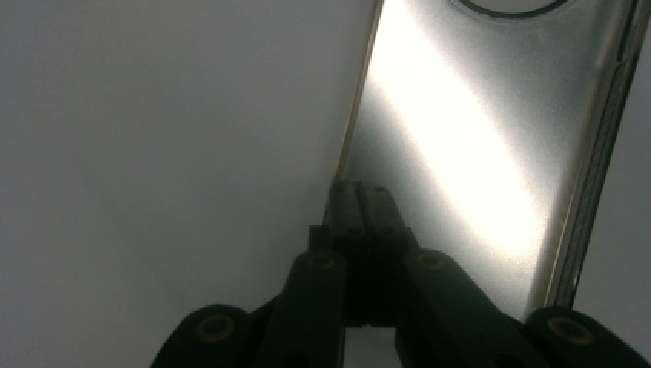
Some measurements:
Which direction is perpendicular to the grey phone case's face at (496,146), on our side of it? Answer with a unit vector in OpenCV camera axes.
x=-0.04, y=0.07, z=-1.00
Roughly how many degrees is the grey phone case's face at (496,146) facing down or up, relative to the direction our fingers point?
14° up
